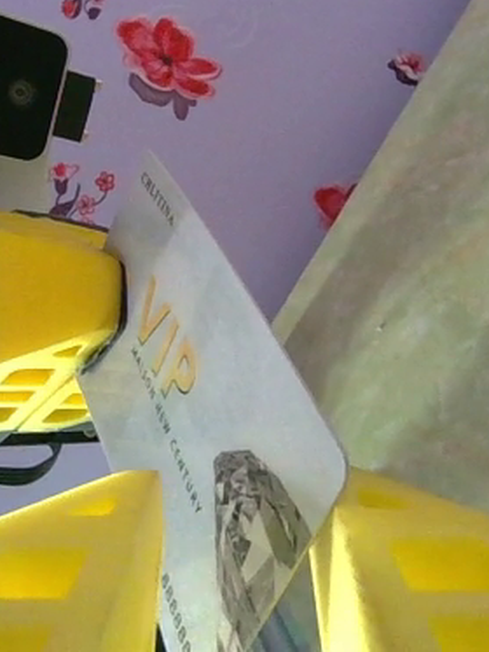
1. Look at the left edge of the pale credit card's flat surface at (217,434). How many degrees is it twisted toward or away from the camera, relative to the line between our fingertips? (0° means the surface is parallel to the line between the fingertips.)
away by 53°
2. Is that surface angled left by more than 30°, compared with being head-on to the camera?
yes
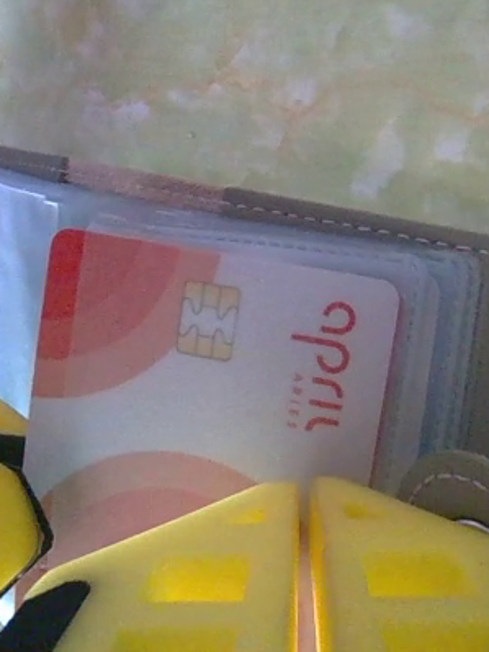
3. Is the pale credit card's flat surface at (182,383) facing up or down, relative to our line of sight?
down
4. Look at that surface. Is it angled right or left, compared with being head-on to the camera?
left
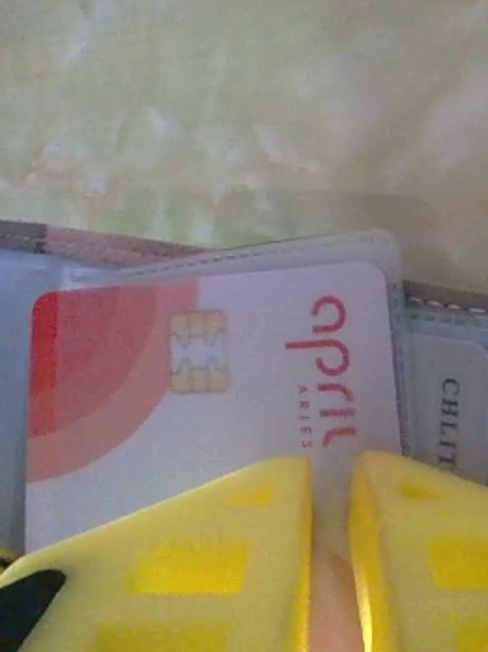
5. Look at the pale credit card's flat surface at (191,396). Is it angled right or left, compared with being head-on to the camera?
left
